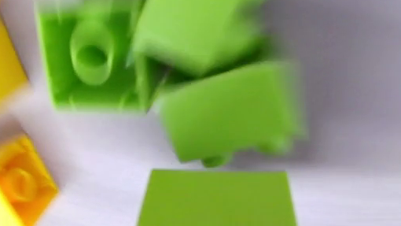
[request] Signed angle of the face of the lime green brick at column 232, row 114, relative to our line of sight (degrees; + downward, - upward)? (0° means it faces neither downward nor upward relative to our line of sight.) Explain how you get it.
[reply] Normal (right, down, forward): [-0.10, 0.38, -0.92]
Result: 23
